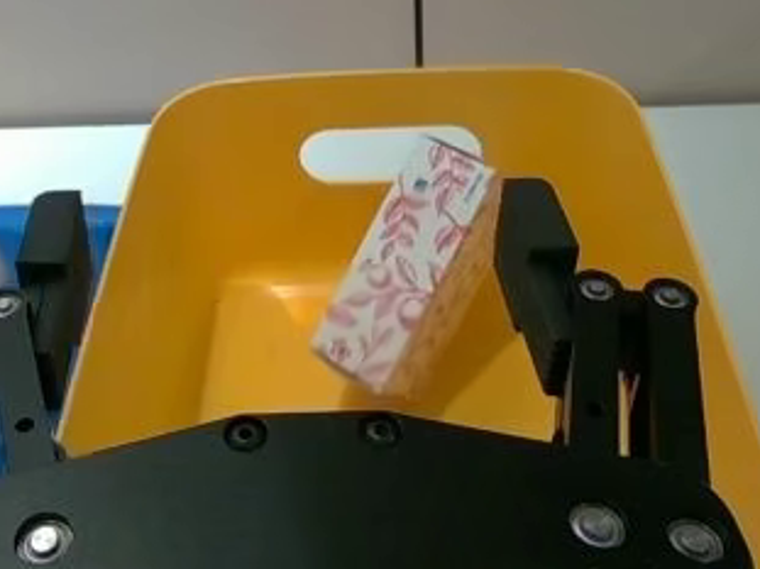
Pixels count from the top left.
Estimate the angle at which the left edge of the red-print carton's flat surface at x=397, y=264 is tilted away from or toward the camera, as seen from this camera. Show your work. Normal (right, down, forward): [-0.31, -0.10, -0.95]
Result: away by 17°
